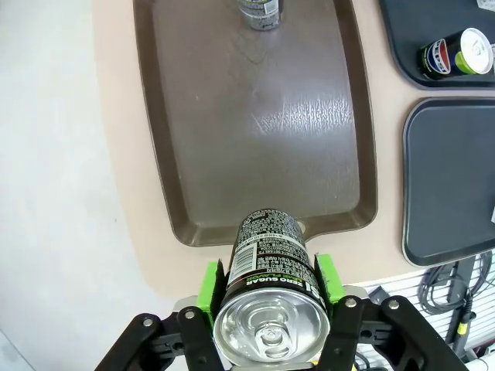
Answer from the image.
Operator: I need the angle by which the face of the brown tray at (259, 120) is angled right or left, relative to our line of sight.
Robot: left by 3°
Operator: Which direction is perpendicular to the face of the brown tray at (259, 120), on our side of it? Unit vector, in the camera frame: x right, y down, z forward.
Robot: (-0.10, 0.26, -0.96)
